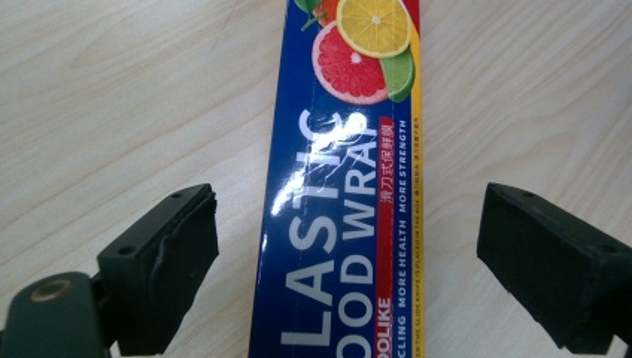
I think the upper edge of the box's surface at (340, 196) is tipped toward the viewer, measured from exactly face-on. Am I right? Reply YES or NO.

NO

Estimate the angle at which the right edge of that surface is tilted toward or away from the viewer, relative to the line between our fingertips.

away from the viewer by 8°

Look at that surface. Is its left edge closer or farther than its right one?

closer

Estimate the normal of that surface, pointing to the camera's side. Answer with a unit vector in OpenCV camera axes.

[0.13, -0.23, -0.96]

